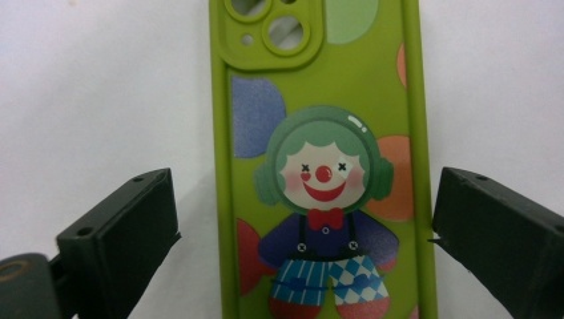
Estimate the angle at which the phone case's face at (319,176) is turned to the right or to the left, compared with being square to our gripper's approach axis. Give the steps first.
Normal (right, down, forward): [-0.04, -0.03, -1.00]
Fingers: [0.00, -0.30, 0.95]
Result: left by 3 degrees
